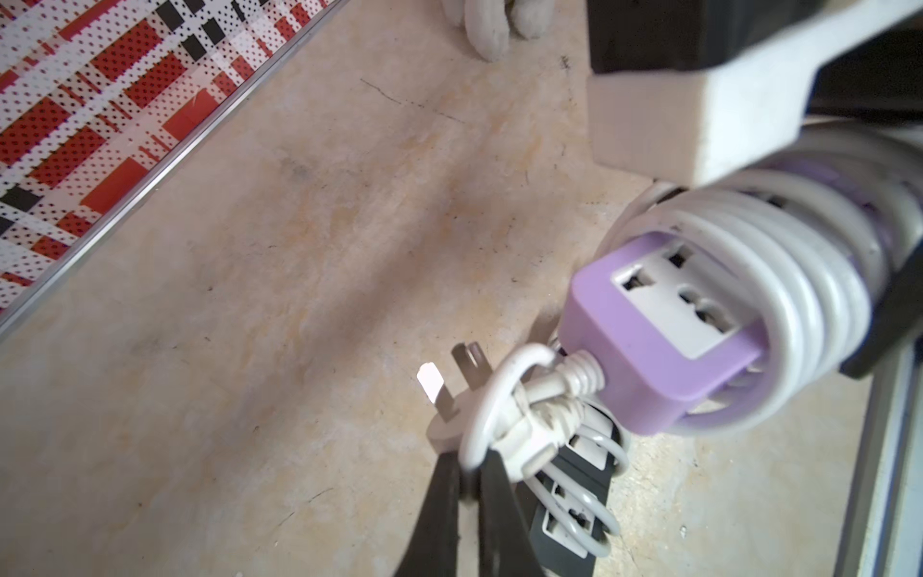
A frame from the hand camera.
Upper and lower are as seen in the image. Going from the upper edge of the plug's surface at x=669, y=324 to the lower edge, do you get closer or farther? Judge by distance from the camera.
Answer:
Closer.
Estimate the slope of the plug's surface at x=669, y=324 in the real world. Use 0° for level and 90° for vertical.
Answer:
20 deg.
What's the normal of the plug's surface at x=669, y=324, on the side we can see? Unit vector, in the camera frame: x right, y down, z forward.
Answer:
(-0.17, -0.59, -0.79)
